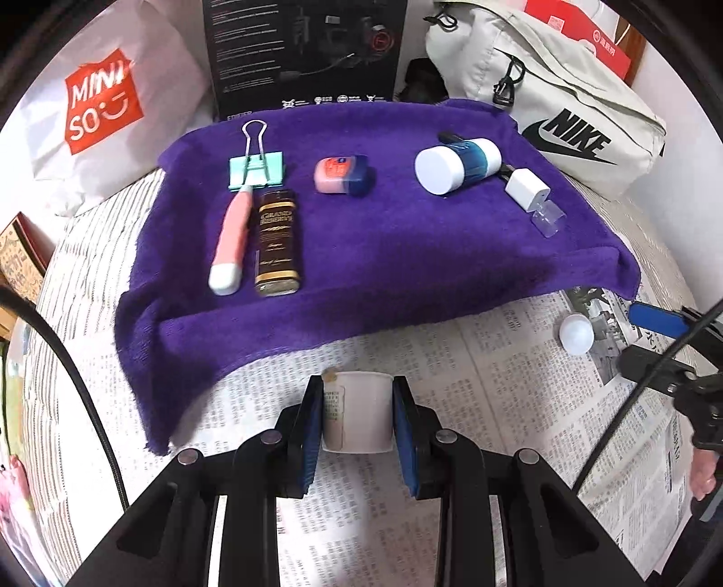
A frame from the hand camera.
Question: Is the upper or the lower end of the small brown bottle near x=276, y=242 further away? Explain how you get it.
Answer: Ends: lower x=278, y=296; upper x=277, y=189
Axis, upper to lower (right, down, forward): (0.19, 0.85, -0.48)
Result: upper

